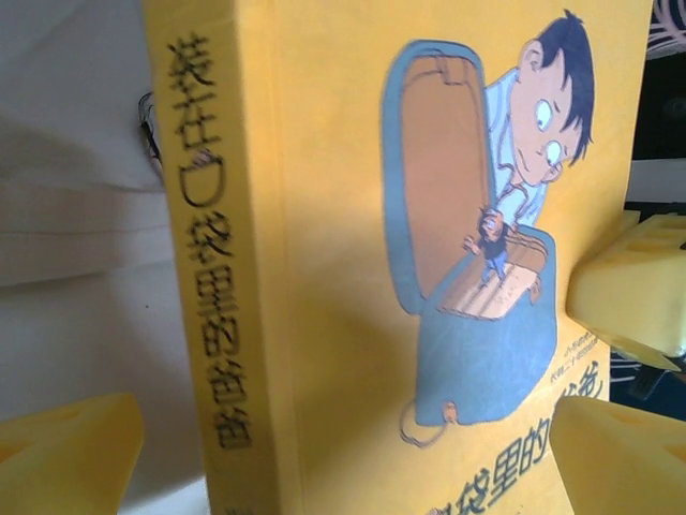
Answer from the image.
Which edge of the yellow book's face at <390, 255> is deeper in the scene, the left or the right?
right

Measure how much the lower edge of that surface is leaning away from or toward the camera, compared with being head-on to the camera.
away by 10 deg

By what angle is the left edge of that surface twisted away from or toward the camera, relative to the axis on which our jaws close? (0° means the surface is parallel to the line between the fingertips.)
toward by 38 deg

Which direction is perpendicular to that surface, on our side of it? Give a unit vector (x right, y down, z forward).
(0.61, 0.12, -0.78)

